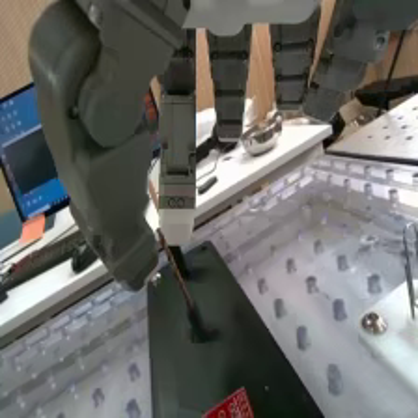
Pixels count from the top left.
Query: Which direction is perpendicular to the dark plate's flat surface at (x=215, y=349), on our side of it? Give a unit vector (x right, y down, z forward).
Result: x=-0.36, y=-0.89, z=-0.29
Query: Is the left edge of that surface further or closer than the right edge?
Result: Further.
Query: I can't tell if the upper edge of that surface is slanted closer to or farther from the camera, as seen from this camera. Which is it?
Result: Farther from the camera.
